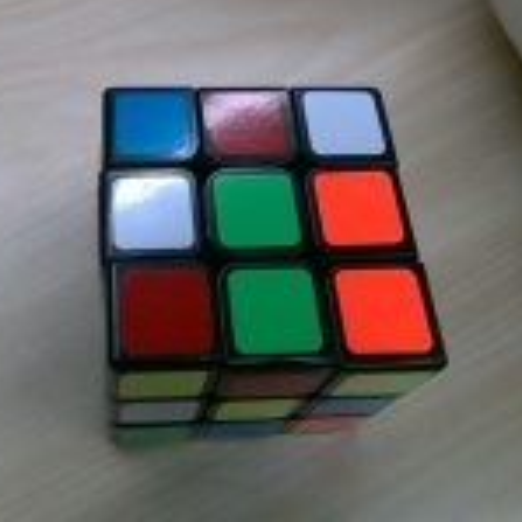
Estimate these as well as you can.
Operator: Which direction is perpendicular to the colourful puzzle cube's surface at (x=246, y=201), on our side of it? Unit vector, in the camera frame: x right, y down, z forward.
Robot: x=0.16, y=-0.38, z=-0.91
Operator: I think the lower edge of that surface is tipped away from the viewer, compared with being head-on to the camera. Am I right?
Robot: no
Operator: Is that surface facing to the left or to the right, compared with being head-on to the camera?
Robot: to the right
